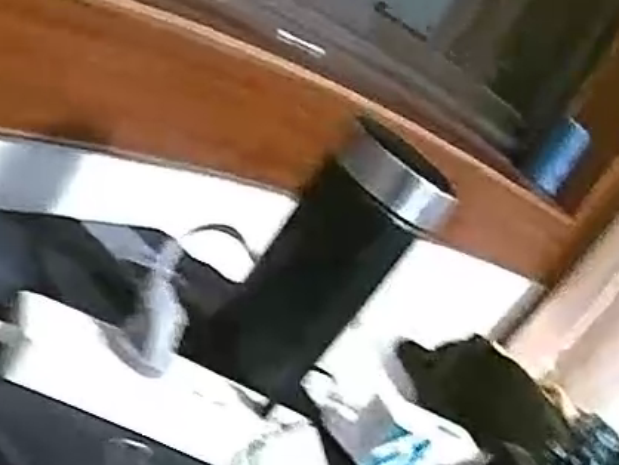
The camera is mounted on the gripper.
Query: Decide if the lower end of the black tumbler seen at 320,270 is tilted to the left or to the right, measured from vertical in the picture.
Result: Left.
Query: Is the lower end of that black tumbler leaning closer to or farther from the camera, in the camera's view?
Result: Farther.
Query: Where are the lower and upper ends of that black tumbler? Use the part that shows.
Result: 224,390 and 412,149
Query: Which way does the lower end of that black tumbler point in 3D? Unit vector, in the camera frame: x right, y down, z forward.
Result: (-0.59, 0.76, 0.26)
